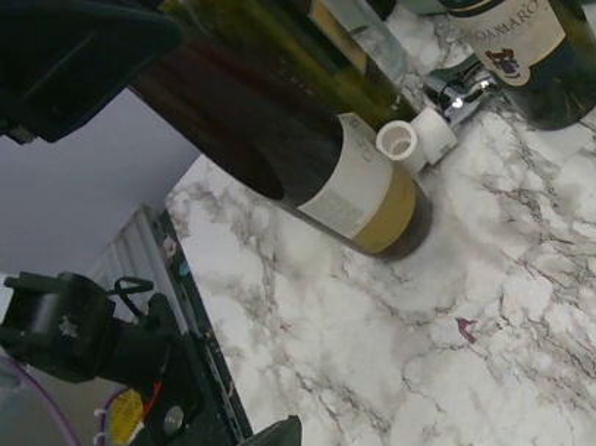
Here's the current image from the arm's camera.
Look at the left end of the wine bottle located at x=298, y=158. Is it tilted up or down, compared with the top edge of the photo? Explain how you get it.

Ends: left x=148, y=55; right x=421, y=242
Result: up

